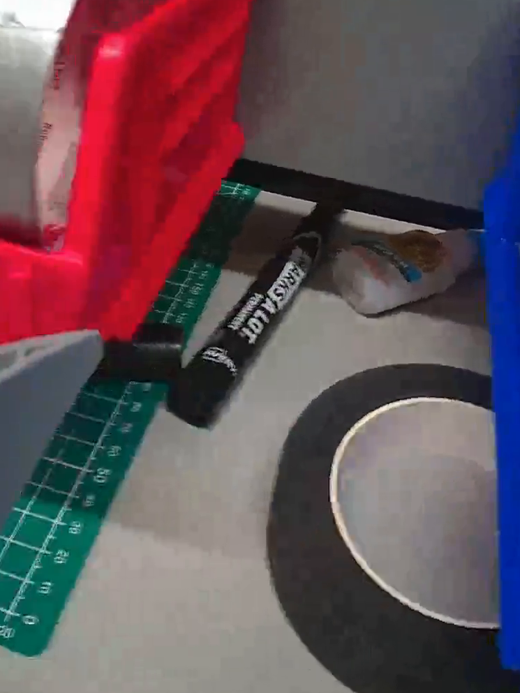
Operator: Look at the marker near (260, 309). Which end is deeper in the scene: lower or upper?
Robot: upper
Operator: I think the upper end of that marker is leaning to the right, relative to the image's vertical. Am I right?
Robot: yep
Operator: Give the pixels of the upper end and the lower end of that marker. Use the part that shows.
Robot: (334, 204) and (181, 420)
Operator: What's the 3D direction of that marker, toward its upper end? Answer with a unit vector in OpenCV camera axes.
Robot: (0.40, -0.59, 0.70)
